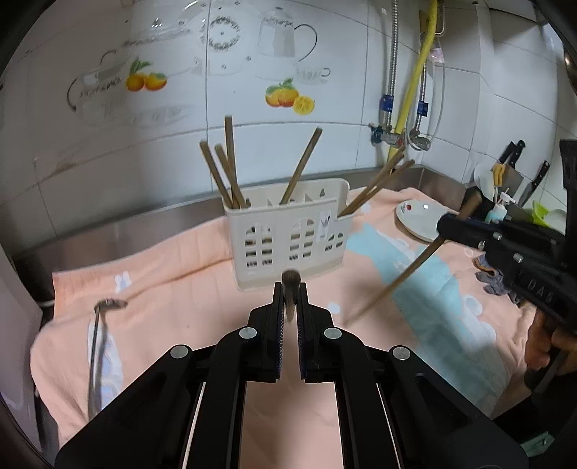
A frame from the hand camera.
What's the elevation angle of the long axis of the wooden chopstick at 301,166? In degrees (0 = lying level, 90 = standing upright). 68 deg
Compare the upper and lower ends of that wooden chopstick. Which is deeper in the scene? the lower end
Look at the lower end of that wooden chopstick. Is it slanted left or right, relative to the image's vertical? left
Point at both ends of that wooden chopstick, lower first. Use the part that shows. 282,205 and 320,127
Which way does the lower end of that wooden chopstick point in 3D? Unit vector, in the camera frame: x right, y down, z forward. x=-0.41, y=0.78, z=0.47
